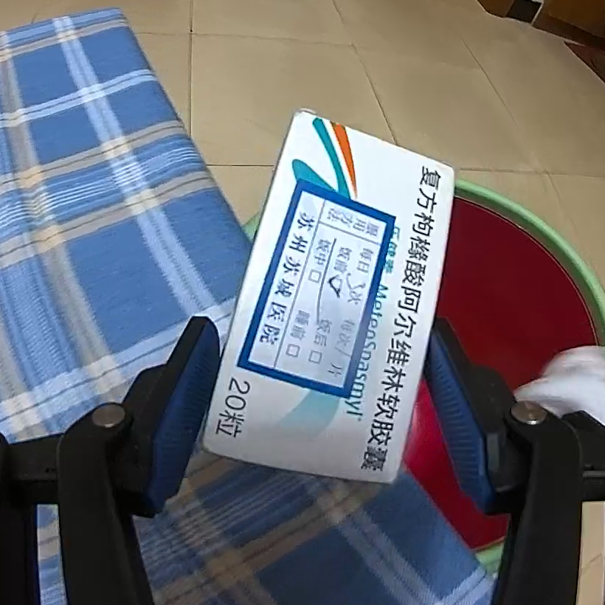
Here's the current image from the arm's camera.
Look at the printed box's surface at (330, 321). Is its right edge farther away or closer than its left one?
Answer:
Farther away
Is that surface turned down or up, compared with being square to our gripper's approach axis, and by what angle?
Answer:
31 deg up
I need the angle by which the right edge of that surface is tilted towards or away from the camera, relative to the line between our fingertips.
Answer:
14 deg away
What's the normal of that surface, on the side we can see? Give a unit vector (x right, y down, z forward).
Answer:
[0.20, -0.07, -0.98]
